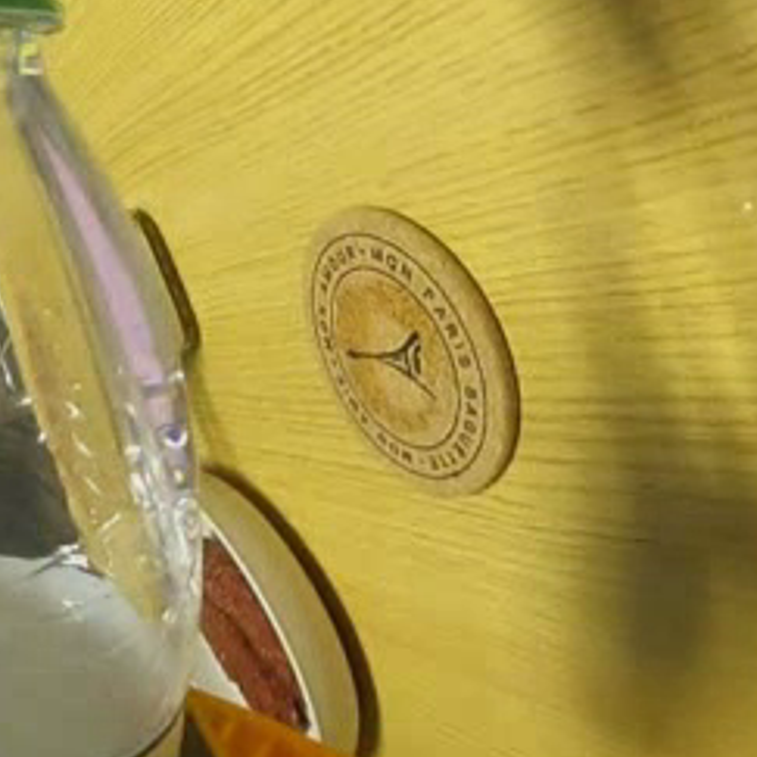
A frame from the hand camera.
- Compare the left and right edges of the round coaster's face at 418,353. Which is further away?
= The left edge
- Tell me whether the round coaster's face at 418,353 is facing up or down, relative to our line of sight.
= Down
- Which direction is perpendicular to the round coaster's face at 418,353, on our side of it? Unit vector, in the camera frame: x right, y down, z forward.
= x=-0.82, y=0.38, z=-0.42
